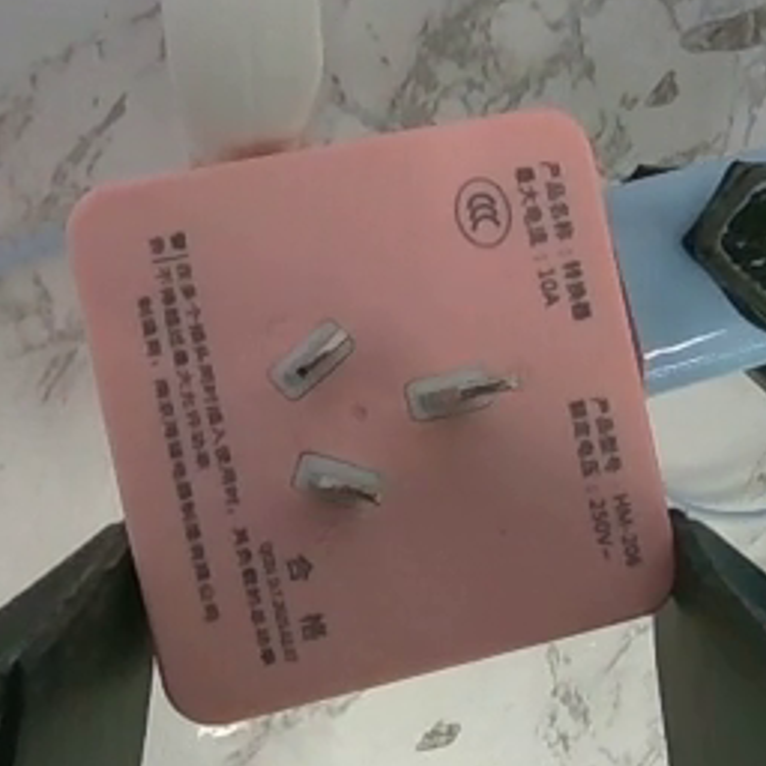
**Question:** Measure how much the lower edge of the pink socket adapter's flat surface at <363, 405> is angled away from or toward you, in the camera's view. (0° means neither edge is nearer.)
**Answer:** 2 deg away

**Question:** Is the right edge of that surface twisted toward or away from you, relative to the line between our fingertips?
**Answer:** away

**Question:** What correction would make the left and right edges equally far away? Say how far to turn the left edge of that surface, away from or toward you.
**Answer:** turn it 5 deg away from me

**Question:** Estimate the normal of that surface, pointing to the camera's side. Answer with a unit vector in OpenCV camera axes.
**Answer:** x=0.11, y=0.01, z=-0.99

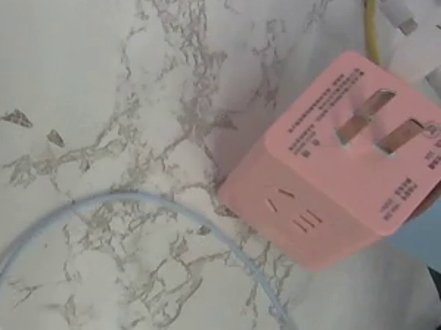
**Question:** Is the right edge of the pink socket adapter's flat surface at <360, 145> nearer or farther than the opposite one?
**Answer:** farther

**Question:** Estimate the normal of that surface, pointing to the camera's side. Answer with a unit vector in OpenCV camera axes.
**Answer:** x=0.27, y=-0.39, z=-0.88

